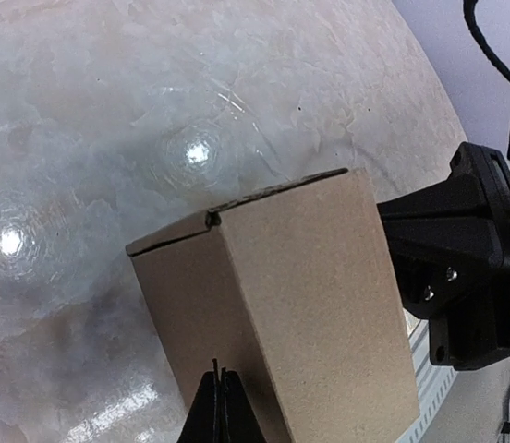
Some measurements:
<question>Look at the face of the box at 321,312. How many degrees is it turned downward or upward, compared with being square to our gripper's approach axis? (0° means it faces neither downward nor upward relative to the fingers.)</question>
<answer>Up by 34°.</answer>
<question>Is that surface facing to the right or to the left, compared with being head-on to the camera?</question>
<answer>Right.</answer>
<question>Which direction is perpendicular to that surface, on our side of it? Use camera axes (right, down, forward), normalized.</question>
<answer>x=0.46, y=-0.13, z=-0.88</answer>
